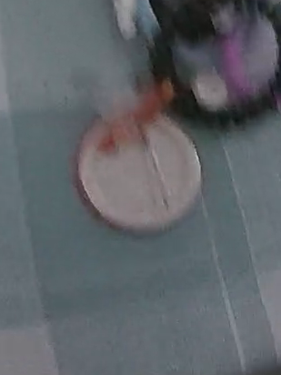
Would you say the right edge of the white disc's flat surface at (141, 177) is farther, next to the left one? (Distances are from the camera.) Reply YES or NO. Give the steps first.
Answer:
Normal (right, down, forward): x=0.27, y=-0.09, z=-0.96
Result: YES
